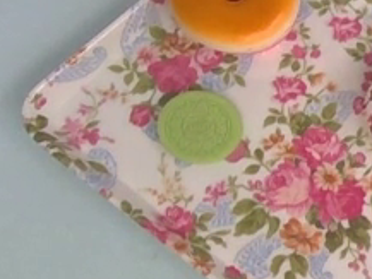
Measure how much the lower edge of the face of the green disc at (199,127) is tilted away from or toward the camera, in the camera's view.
11° toward the camera

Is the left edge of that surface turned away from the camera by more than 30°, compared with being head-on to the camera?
nope

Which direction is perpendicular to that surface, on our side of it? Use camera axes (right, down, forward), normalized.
x=-0.25, y=-0.17, z=-0.95

